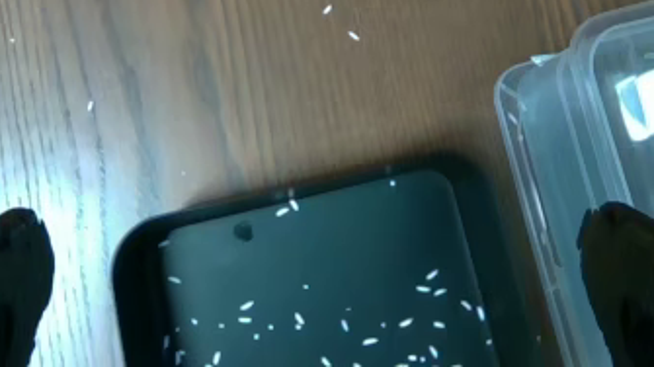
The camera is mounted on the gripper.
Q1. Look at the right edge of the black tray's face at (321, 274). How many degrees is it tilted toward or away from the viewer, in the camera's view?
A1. away from the viewer by 5°

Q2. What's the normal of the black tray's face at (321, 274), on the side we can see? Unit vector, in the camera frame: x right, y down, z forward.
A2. x=0.09, y=0.04, z=-0.99

